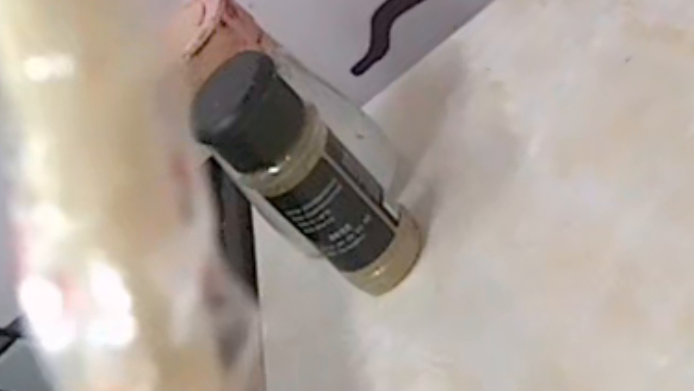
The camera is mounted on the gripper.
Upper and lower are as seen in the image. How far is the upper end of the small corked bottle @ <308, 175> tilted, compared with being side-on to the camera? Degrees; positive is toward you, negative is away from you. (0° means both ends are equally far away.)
28

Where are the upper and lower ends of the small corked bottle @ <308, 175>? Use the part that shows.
<212, 73> and <404, 276>

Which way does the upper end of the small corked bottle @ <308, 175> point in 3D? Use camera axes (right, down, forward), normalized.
(-0.62, -0.62, -0.49)

